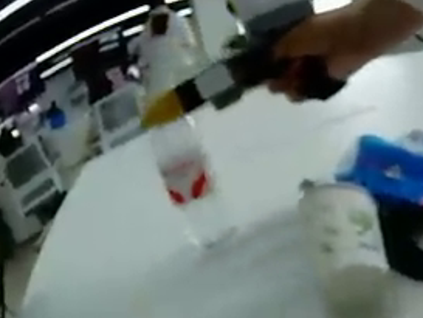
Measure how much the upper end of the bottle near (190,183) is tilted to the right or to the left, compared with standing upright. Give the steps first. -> Ends: upper (168,122); lower (216,243)
Axis, lower to upper (right, down, forward): (-0.33, -0.91, -0.26)
Up: (-0.33, -0.89, -0.31)
Result: 1° right
